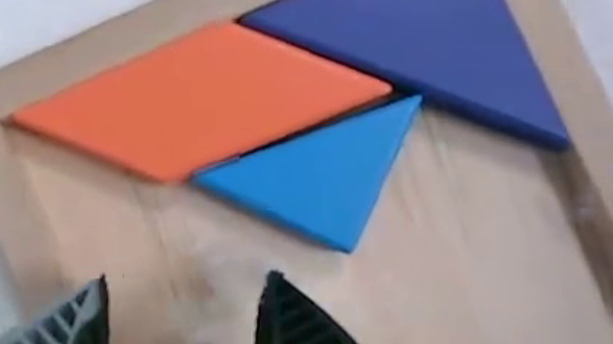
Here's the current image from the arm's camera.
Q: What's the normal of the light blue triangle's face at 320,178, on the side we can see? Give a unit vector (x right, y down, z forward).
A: x=0.14, y=-0.07, z=-0.99
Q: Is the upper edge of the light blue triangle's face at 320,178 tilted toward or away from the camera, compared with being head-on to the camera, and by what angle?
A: 3° away from the camera
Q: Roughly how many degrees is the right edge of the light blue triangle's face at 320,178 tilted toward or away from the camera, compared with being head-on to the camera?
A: 9° away from the camera
